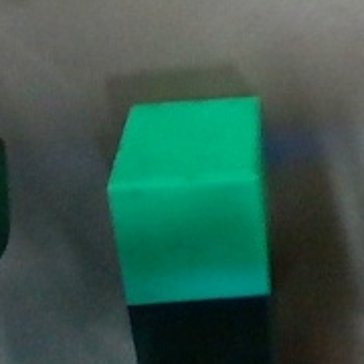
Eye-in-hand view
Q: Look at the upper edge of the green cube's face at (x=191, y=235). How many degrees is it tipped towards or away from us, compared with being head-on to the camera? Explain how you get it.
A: Normal (right, down, forward): x=-0.04, y=0.56, z=-0.83
Result: Towards by 37 deg.
